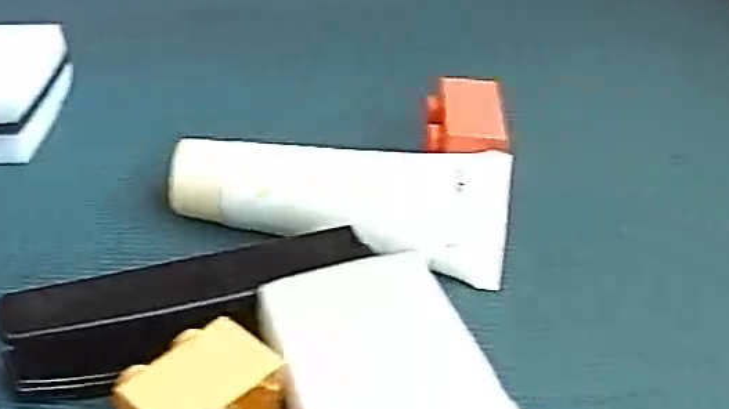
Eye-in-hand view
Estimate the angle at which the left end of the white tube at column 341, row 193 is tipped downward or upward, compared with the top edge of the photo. 8 deg up
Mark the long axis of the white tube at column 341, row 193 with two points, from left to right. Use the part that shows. column 170, row 172 and column 509, row 219
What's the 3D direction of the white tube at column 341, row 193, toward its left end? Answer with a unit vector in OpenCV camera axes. x=-0.99, y=-0.12, z=-0.01
